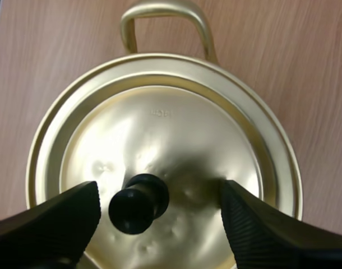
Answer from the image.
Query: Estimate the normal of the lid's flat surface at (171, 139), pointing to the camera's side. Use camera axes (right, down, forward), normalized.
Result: (-0.23, 0.00, -0.97)
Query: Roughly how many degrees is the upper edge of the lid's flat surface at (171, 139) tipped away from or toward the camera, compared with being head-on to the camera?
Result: 1 degree toward the camera
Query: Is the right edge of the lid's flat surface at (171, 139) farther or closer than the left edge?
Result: closer
